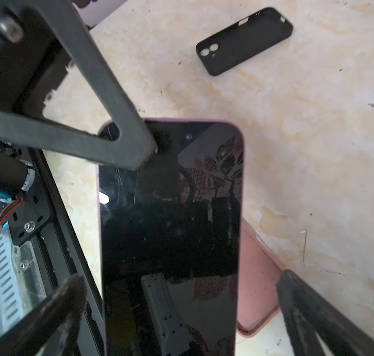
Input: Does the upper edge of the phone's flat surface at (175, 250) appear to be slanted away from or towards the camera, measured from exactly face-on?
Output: Towards
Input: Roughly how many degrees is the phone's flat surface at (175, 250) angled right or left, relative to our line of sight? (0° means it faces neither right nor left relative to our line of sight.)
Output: 7° right
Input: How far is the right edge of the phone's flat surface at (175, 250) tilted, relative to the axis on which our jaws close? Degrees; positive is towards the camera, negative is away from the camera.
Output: -7
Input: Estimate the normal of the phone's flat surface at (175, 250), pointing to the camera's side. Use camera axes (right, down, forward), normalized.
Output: [0.16, 0.17, -0.97]
